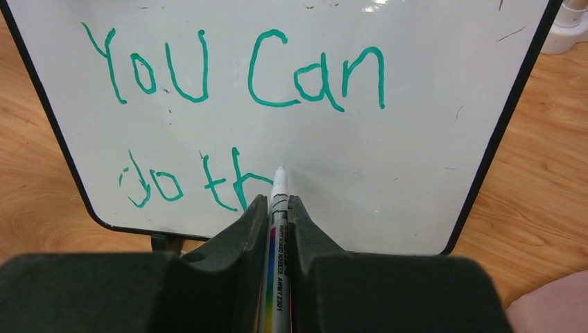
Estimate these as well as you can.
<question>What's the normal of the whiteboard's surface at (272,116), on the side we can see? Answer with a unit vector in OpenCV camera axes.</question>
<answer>x=-0.10, y=0.52, z=-0.85</answer>
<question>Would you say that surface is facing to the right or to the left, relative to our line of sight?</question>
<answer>To the left</answer>
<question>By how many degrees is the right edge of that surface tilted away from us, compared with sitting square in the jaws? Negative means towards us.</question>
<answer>-6</answer>
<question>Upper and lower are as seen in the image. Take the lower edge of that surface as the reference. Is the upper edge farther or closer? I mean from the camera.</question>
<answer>Closer</answer>
